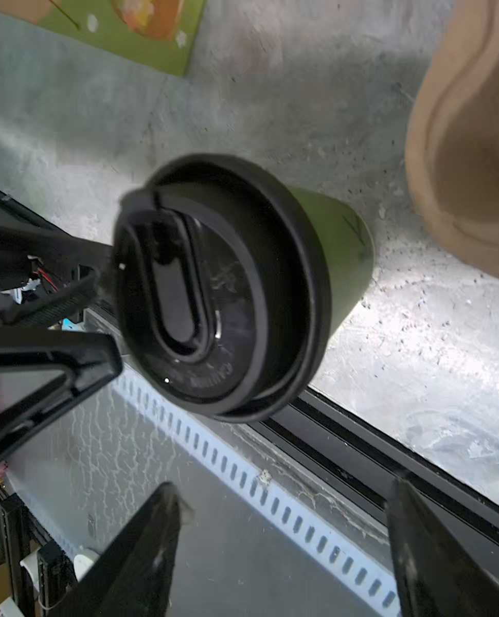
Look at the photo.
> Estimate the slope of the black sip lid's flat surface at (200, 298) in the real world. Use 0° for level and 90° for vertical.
6°.
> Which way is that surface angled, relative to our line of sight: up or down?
Down.
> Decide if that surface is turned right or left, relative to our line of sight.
Left.
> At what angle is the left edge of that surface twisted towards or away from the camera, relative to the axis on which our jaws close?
25° away.
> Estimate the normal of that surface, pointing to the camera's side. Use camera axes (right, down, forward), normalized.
(-0.49, 0.28, -0.83)
